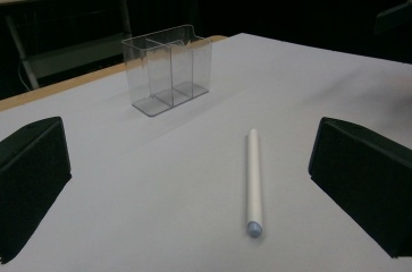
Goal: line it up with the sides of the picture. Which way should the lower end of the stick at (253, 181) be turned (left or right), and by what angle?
turn it left by 1 degree

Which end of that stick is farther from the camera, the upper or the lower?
upper

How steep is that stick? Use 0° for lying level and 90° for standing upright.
0 degrees

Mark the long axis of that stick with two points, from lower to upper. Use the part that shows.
(254, 237) and (252, 128)

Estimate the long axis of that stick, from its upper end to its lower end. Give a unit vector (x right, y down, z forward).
(-0.13, 0.59, -0.80)

